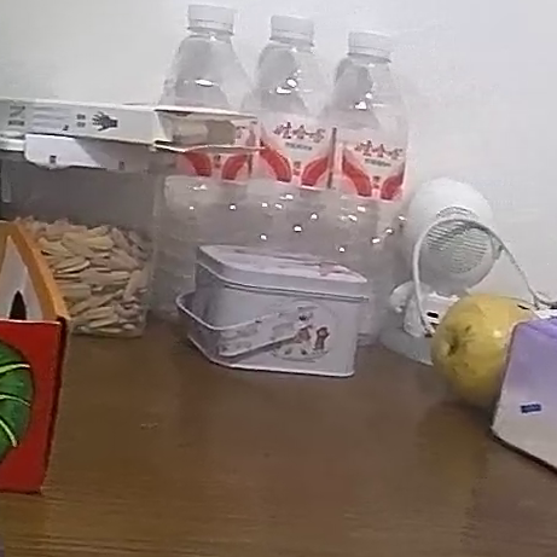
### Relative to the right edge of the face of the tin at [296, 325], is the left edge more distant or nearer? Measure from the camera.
nearer

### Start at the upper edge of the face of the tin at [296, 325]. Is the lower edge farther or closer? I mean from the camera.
farther

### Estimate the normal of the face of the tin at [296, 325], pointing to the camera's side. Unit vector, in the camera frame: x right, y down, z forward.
x=0.42, y=0.15, z=-0.89

